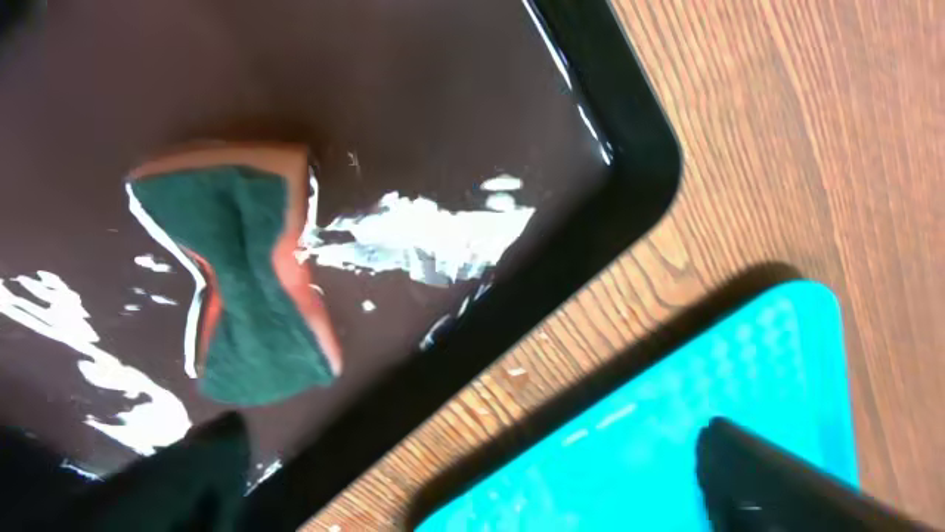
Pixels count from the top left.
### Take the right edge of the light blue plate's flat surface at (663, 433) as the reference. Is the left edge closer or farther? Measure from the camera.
closer

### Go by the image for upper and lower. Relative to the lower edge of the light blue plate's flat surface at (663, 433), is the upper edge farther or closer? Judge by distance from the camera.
closer

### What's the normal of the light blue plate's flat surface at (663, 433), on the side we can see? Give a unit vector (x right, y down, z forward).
[0.29, 0.40, -0.87]

